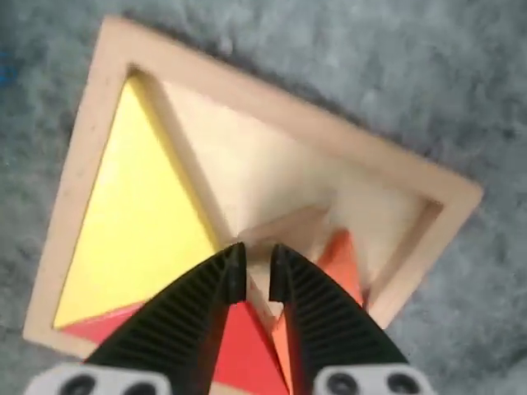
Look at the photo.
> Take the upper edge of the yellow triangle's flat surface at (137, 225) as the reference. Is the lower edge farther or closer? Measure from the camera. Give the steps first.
Normal (right, down, forward): x=-0.04, y=0.38, z=-0.92
Result: Farther.
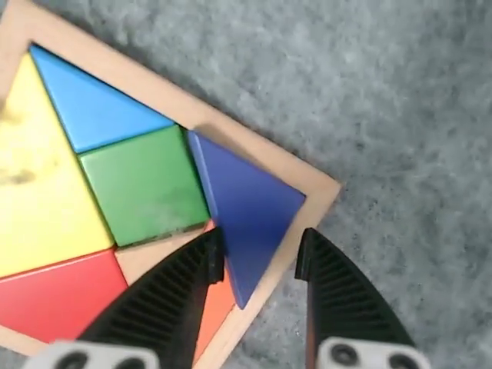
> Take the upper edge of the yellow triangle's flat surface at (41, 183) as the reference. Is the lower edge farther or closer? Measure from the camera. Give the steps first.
Normal (right, down, forward): x=0.04, y=0.27, z=-0.96
Result: Farther.
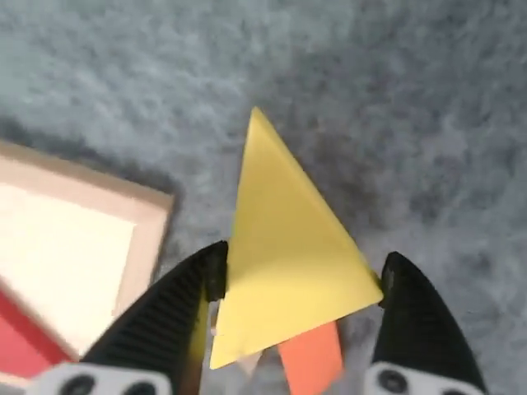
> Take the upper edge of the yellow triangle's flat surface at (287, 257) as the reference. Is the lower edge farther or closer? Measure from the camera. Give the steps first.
Normal (right, down, forward): x=-0.17, y=0.35, z=-0.92
Result: Farther.
